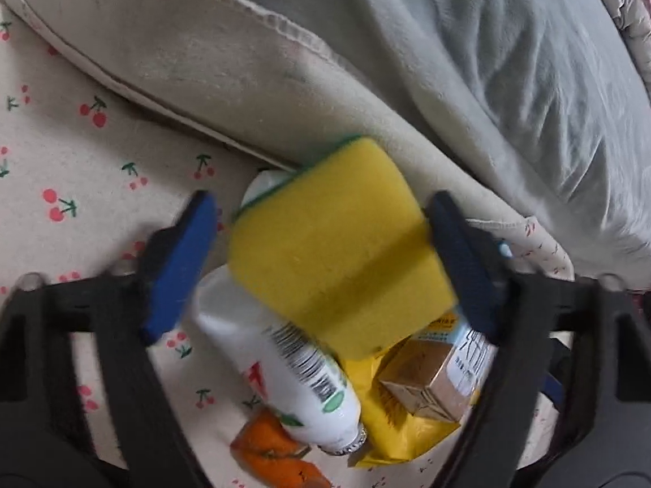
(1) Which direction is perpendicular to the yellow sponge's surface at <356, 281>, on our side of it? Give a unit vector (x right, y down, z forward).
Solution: x=0.21, y=0.62, z=-0.75
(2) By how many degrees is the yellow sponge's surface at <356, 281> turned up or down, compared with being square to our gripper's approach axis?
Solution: 2 degrees down
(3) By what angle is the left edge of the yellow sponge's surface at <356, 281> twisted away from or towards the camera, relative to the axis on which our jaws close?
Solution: 11 degrees towards the camera
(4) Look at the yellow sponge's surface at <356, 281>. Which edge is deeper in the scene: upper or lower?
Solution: The lower edge
